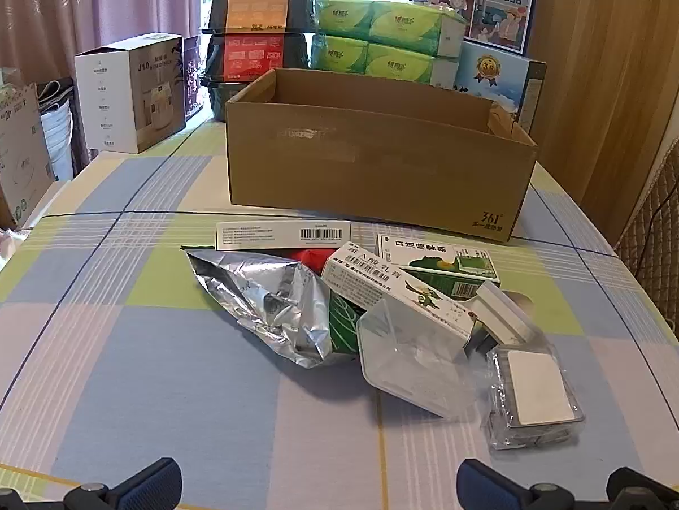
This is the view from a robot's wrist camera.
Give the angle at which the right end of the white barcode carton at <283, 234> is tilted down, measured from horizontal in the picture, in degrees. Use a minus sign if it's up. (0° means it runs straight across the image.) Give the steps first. Ends: right <350, 234>; left <215, 237>
Result: -1
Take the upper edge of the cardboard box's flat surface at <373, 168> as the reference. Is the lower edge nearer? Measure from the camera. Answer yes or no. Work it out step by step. Normal (right, down, forward): [-0.09, 0.59, -0.80]
Result: No
